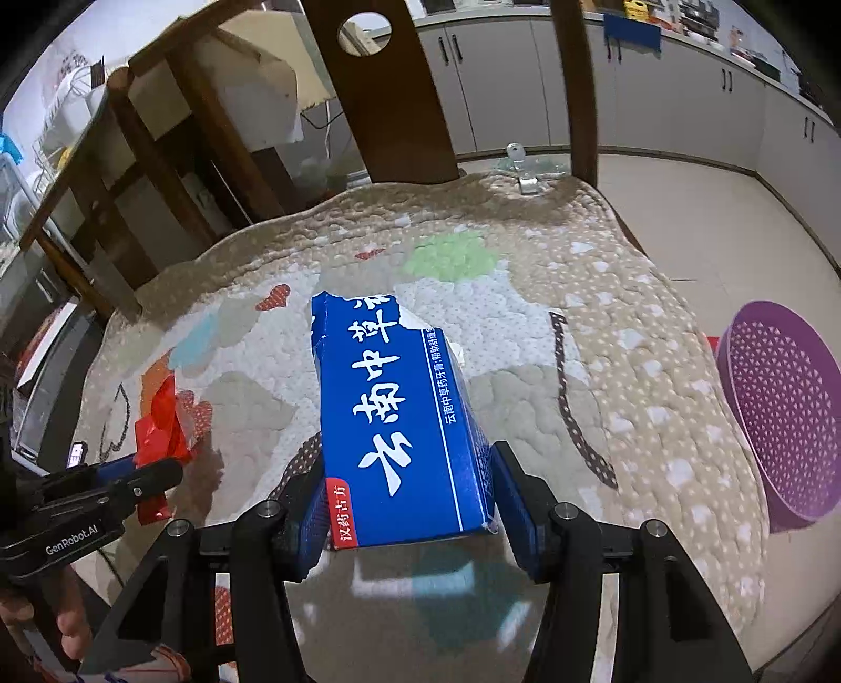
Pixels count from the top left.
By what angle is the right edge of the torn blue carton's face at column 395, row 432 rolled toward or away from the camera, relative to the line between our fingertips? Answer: 9° toward
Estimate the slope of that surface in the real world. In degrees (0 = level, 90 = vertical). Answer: 7°
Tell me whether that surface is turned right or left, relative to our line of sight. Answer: left
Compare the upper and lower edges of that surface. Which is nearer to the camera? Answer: lower
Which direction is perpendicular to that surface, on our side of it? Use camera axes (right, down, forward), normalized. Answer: [-0.14, -0.63, -0.77]
